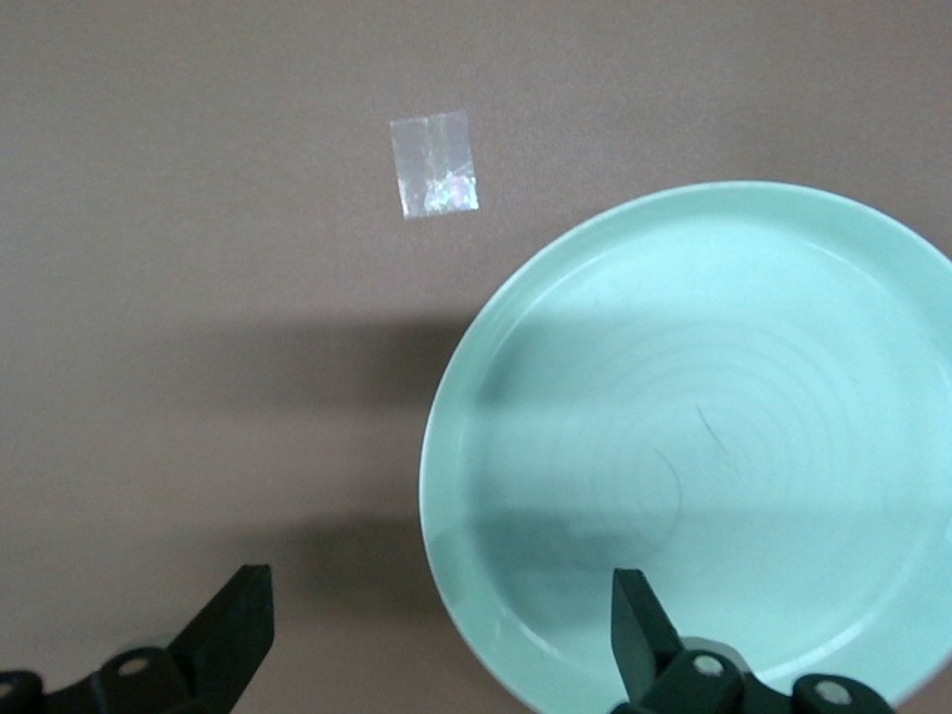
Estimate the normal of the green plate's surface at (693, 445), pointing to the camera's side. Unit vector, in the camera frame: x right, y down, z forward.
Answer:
(0.00, 0.15, -0.99)
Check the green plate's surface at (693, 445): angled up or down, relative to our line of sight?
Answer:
down
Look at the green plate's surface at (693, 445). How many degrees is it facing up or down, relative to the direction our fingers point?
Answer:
4 degrees down
